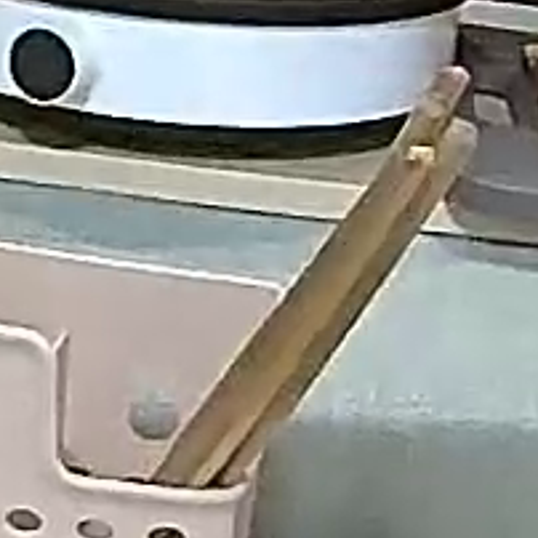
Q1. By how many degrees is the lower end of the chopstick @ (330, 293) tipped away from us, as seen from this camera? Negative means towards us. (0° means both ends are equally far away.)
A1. 40

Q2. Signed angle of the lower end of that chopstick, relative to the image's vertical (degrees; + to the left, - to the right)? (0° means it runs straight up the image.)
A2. 37

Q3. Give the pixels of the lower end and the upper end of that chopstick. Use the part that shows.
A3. (175, 498) and (481, 85)

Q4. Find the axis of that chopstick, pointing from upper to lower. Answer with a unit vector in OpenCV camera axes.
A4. x=-0.44, y=0.63, z=0.64

